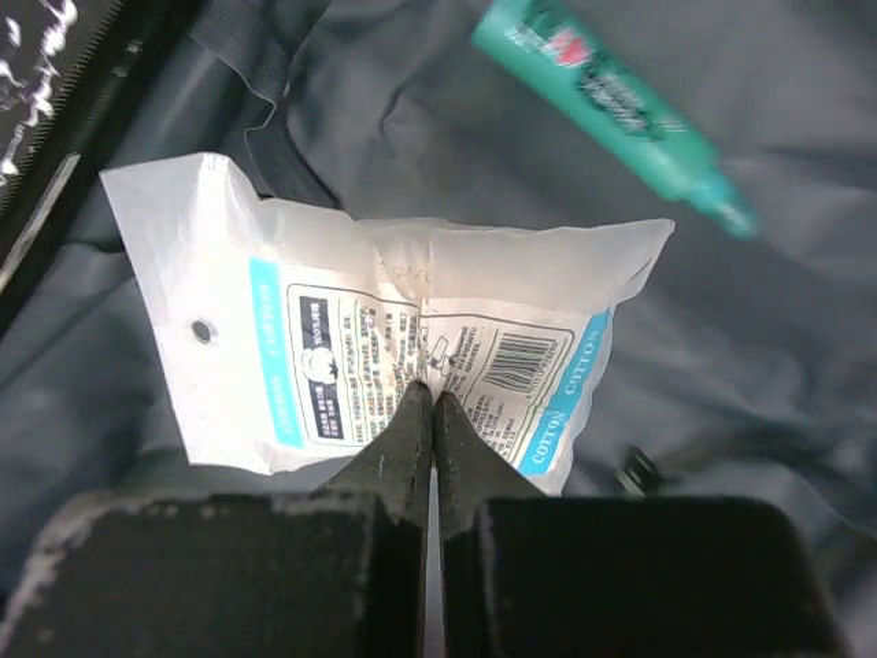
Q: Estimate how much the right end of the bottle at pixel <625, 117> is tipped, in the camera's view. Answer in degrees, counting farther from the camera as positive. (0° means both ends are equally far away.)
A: 15
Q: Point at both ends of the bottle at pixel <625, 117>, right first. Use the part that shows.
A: <757, 232> and <491, 2>
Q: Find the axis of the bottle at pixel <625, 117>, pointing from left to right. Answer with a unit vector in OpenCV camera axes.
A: (0.81, 0.55, 0.20)
